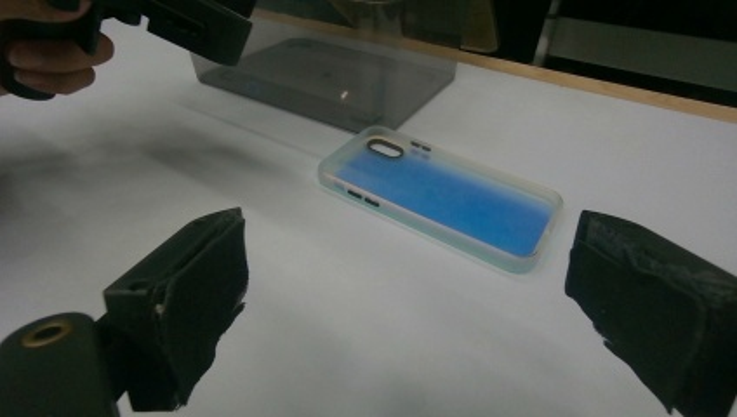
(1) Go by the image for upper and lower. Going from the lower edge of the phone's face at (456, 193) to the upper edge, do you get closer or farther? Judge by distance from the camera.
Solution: farther
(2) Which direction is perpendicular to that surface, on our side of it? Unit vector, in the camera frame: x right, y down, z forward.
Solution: x=0.01, y=-0.76, z=-0.65
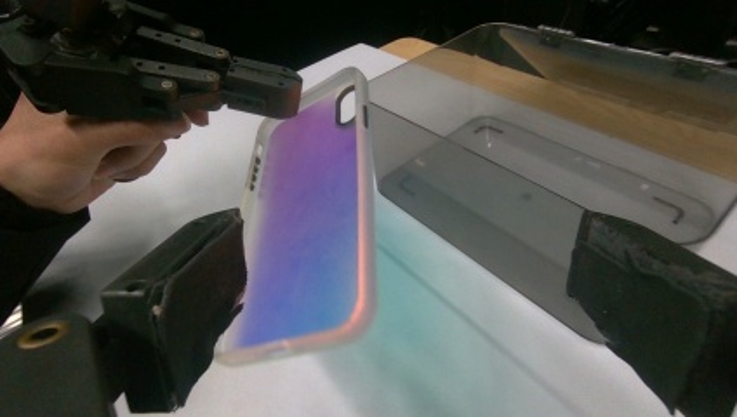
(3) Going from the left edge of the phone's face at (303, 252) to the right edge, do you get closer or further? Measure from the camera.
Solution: closer
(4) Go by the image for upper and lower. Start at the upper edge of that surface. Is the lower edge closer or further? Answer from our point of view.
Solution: closer
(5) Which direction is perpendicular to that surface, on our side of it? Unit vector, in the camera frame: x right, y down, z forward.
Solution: x=-0.52, y=-0.57, z=-0.63
